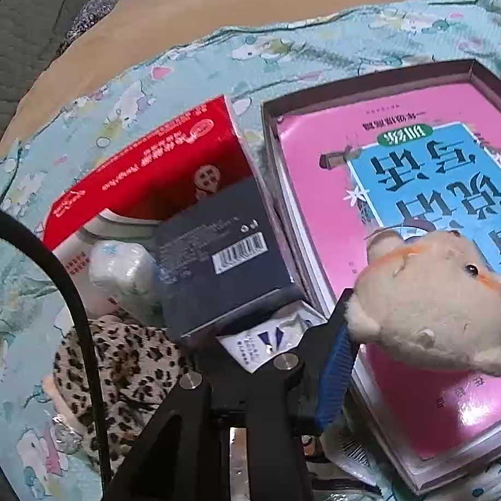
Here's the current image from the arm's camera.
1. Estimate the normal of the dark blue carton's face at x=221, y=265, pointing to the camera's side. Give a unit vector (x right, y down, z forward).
x=-0.37, y=-0.44, z=-0.82
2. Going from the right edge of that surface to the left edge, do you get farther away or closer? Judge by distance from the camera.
Farther away
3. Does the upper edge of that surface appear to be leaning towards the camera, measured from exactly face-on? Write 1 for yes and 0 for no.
0
